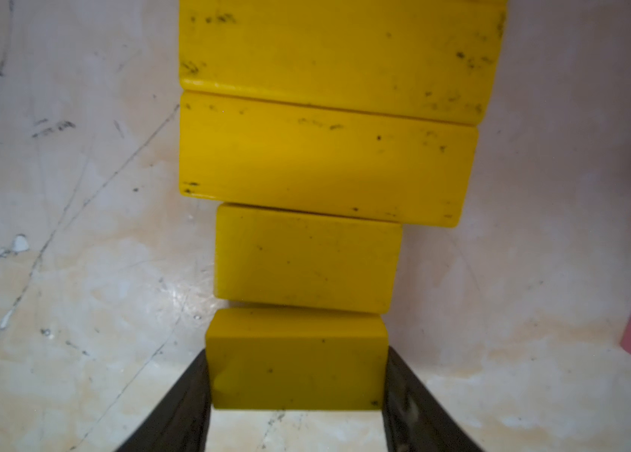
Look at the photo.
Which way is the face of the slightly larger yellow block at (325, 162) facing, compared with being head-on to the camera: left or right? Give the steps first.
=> Normal (right, down, forward): x=0.11, y=0.23, z=-0.97
Result: Right
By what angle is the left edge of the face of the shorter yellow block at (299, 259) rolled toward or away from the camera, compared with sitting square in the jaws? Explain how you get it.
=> Normal (right, down, forward): x=0.11, y=0.23, z=-0.97
Line between the fingertips: x=0.99, y=0.01, z=0.11
Result: 0 deg
